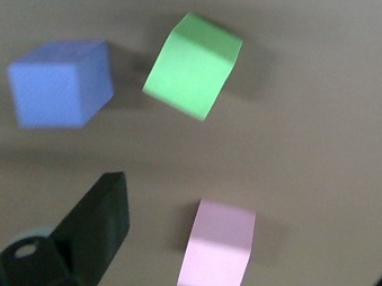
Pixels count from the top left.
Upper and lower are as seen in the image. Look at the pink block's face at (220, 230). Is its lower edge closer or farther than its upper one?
Closer
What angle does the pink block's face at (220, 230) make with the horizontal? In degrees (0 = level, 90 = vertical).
89 deg
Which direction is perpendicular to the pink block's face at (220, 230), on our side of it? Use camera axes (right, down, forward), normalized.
[0.17, -0.82, -0.55]
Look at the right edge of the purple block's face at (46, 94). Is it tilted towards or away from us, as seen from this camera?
Towards us
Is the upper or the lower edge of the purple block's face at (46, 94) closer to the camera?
The upper edge
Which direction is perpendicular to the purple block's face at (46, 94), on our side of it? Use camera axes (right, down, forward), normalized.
[-0.23, 0.52, -0.82]
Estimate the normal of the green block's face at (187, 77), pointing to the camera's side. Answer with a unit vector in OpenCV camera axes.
[-0.26, 0.48, -0.84]
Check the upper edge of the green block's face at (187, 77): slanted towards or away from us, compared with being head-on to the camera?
Towards us
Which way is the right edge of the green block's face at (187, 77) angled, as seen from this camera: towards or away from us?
Towards us
